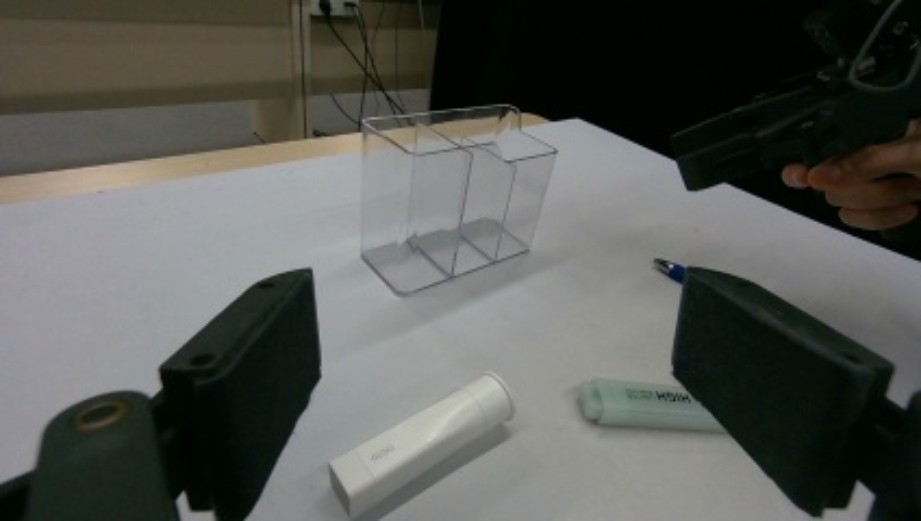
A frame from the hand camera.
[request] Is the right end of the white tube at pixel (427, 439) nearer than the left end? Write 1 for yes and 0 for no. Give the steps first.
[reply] Ends: right (508, 389); left (337, 494)
Axis, left to right (right, down, forward): [0.79, -0.30, 0.54]
Result: 0
